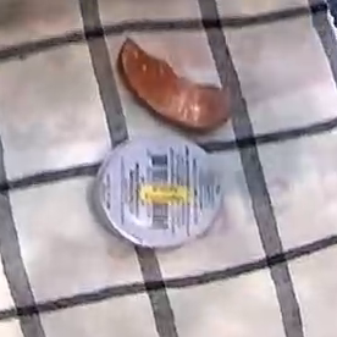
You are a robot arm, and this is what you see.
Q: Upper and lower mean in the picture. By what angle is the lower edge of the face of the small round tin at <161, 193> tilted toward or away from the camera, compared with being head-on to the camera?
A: 2° away from the camera
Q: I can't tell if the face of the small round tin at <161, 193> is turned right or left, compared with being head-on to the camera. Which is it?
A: Right
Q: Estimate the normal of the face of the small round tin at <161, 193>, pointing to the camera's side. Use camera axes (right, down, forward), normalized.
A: (0.23, -0.01, -0.97)
